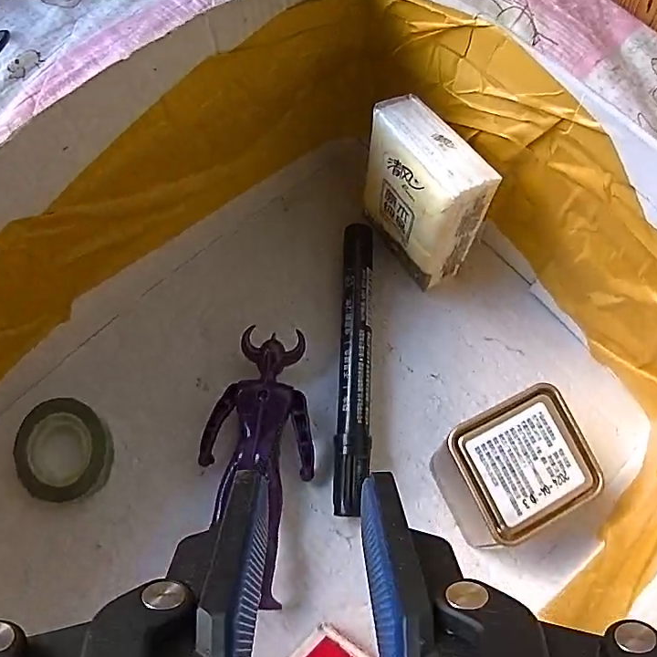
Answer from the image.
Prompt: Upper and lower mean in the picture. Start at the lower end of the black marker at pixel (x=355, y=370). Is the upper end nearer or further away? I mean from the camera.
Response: Further away.

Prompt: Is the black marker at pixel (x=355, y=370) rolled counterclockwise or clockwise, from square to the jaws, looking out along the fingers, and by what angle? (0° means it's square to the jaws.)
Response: 4° CW.

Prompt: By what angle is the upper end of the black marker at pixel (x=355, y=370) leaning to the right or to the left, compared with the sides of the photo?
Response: 2° right.

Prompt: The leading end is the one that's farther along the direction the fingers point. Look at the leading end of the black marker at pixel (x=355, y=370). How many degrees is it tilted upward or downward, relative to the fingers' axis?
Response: 54° up.

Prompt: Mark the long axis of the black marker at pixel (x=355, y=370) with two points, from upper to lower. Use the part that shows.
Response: (x=358, y=223) and (x=349, y=516)

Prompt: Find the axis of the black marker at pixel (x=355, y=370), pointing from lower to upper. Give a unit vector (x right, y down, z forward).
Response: (0.04, -0.92, 0.38)

